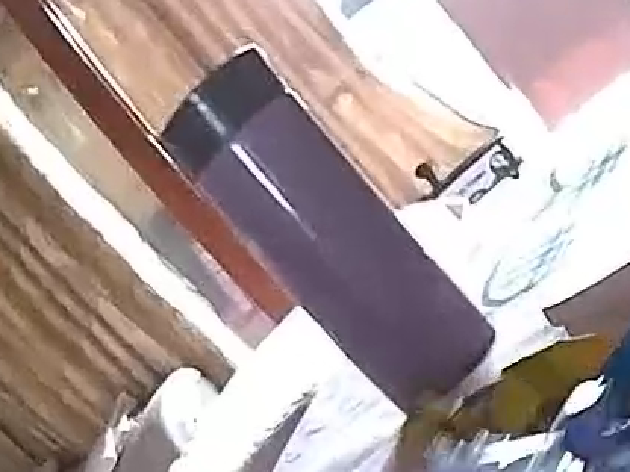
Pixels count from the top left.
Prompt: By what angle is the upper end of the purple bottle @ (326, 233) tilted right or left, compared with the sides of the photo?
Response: left by 40°

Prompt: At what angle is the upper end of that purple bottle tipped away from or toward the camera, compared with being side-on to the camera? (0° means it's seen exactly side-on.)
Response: 0°

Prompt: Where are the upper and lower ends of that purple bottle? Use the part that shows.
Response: (203, 77) and (460, 386)

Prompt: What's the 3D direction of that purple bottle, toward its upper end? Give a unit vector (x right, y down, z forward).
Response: (-0.67, -0.74, 0.02)

